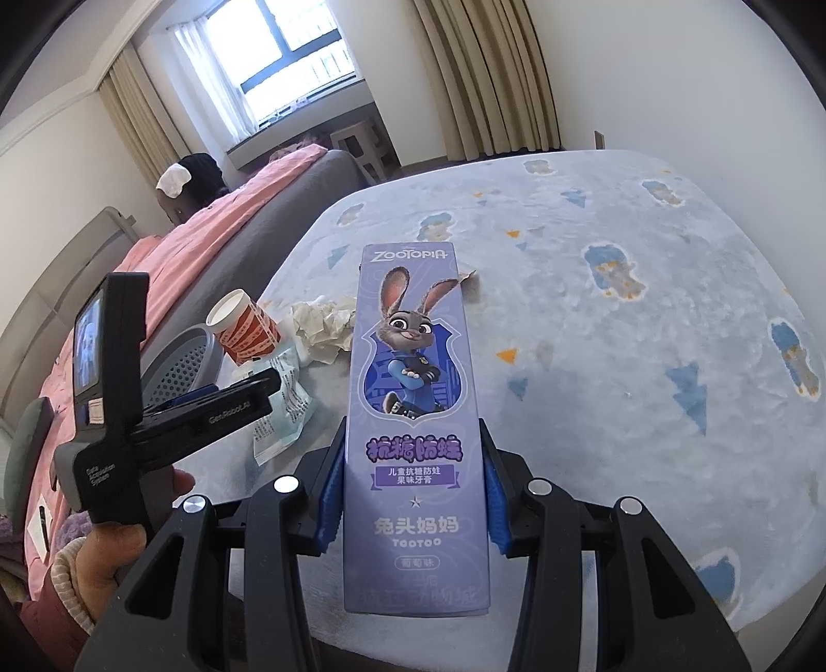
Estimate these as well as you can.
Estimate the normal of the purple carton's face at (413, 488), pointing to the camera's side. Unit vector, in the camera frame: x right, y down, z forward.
[-0.04, -0.58, -0.82]
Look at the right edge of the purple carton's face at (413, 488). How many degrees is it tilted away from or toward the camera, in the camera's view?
2 degrees toward
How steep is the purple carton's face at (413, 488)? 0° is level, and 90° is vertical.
18 degrees
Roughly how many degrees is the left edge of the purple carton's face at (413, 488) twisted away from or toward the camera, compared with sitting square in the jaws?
2 degrees away
